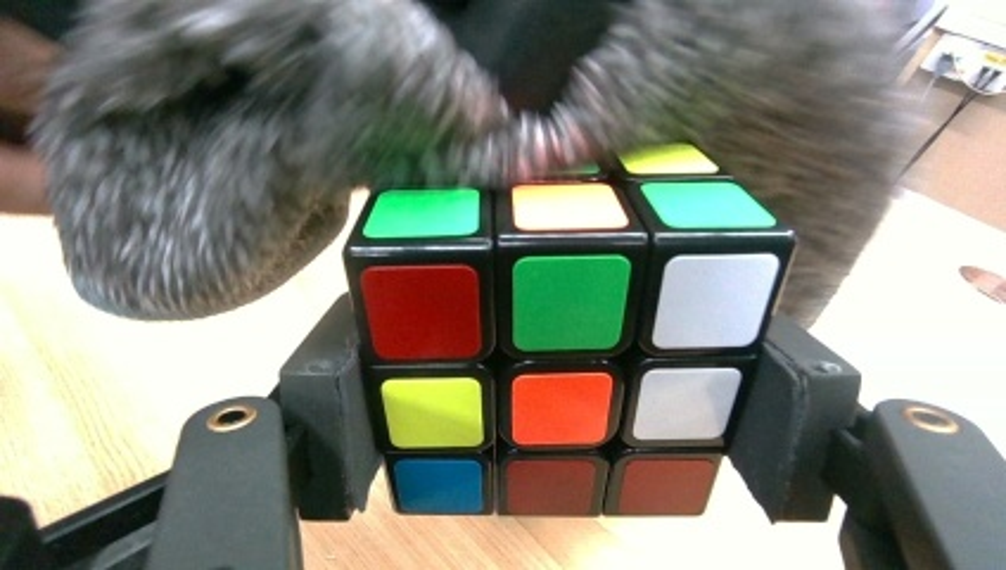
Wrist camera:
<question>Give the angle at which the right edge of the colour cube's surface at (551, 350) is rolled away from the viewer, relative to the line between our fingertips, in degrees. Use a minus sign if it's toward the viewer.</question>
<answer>1</answer>
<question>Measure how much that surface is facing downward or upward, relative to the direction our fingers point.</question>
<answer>down by 13 degrees</answer>
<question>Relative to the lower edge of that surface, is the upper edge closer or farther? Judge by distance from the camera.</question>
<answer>closer</answer>
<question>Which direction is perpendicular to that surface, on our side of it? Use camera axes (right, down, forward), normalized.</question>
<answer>(0.03, 0.51, -0.86)</answer>
